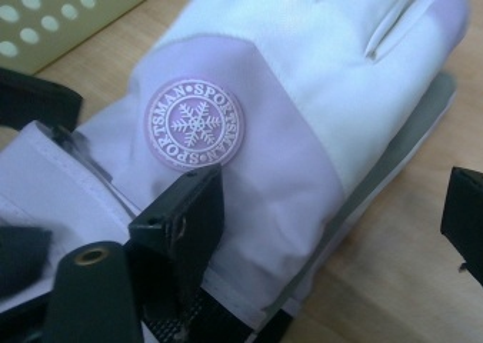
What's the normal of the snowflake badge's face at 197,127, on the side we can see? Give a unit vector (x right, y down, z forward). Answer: (0.02, 0.20, -0.98)
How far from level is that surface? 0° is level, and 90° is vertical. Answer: 45 degrees
